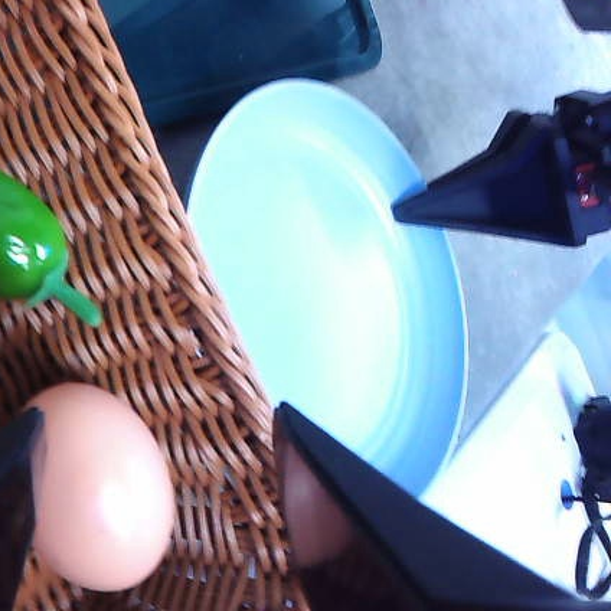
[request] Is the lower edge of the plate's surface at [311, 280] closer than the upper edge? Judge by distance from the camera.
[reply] yes
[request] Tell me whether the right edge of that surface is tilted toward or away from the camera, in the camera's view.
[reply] away from the camera
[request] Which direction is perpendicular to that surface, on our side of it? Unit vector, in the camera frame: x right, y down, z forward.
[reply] [0.76, -0.15, -0.64]
